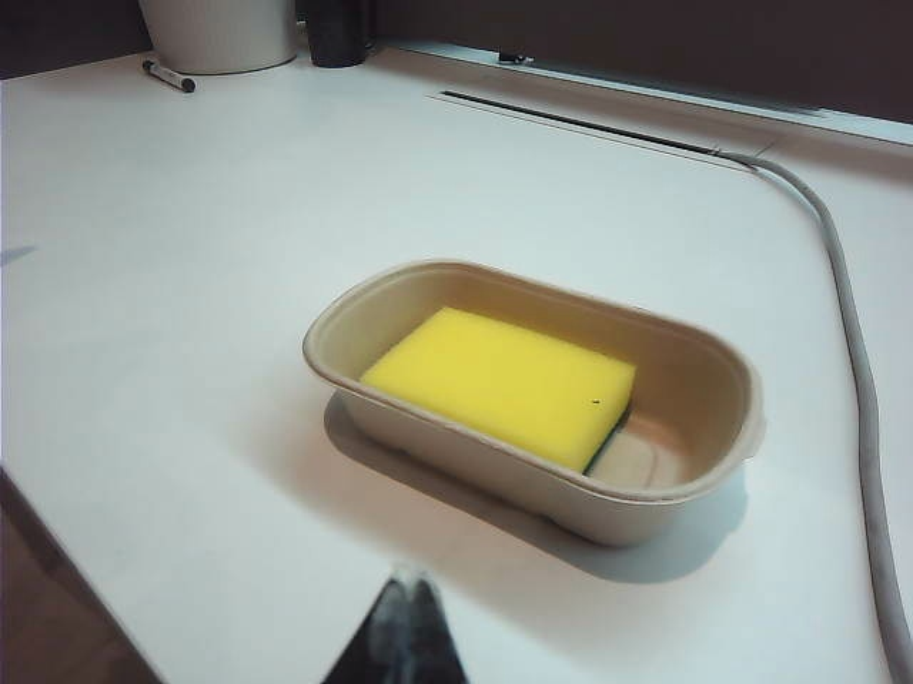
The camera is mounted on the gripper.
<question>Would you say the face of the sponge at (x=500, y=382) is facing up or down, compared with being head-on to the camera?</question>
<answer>Up.</answer>
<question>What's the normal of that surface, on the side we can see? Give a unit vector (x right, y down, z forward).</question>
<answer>(-0.01, -0.81, -0.58)</answer>
